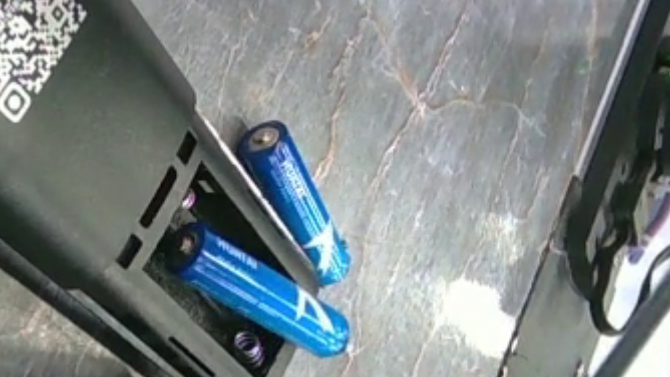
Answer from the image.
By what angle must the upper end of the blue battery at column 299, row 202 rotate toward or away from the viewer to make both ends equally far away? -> Turn it 34° away from the viewer
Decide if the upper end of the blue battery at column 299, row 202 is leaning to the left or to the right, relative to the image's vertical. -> To the left
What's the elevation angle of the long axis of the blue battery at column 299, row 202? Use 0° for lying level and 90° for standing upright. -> 8°
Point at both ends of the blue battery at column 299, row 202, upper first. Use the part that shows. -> column 255, row 126 and column 342, row 278
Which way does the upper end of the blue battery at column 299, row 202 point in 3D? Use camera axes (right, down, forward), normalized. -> [-0.39, -0.73, -0.55]
